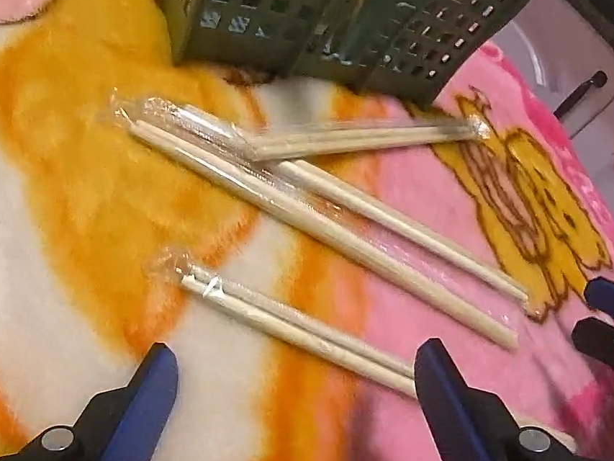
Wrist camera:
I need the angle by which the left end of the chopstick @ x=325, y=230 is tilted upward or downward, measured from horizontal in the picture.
up by 30 degrees
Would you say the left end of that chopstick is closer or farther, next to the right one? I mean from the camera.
closer
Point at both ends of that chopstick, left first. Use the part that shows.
x=128, y=121 and x=518, y=345
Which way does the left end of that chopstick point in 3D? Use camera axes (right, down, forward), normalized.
[-0.85, -0.48, -0.19]
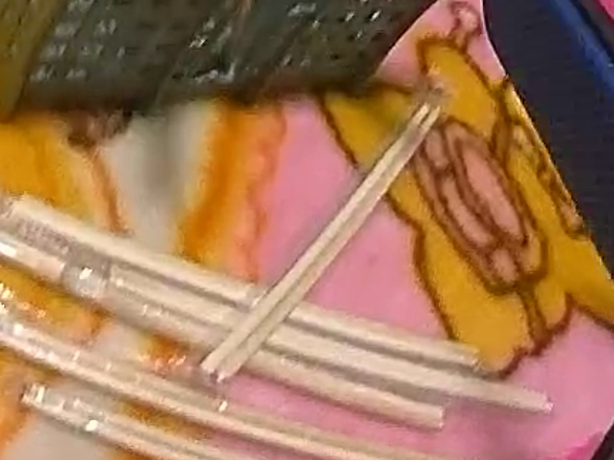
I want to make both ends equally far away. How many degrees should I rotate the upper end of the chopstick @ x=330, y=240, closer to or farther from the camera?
turn it closer to the camera by 46 degrees
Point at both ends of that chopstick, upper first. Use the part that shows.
x=441, y=95 and x=208, y=376
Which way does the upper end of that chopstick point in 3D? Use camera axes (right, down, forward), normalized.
[0.46, -0.57, 0.68]
